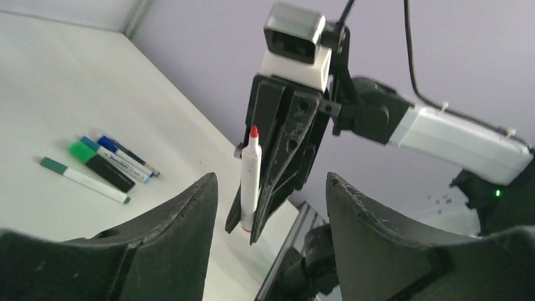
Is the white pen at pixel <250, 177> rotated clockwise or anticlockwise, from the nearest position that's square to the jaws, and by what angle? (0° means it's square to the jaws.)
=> 7° clockwise
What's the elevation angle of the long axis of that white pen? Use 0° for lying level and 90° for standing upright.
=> 56°
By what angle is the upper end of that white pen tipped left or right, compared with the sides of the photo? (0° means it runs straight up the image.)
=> 4° right
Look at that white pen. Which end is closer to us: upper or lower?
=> the upper end
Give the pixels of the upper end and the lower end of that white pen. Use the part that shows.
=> <254, 125> and <246, 231>
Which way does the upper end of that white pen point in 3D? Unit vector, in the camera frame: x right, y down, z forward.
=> [0.09, -0.79, -0.61]
